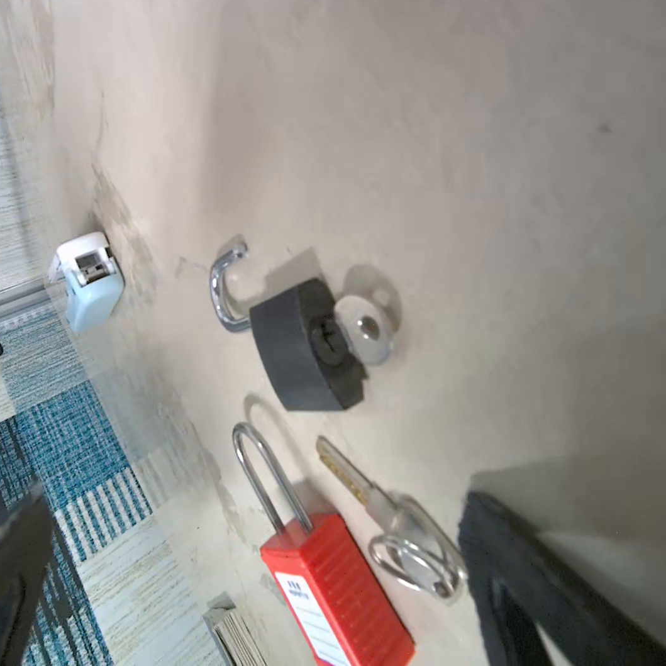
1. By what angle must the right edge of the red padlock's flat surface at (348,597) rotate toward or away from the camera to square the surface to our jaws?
turn it 16° toward the camera
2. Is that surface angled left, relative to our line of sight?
no
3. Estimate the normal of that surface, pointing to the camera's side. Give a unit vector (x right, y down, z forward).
[0.43, -0.36, -0.83]
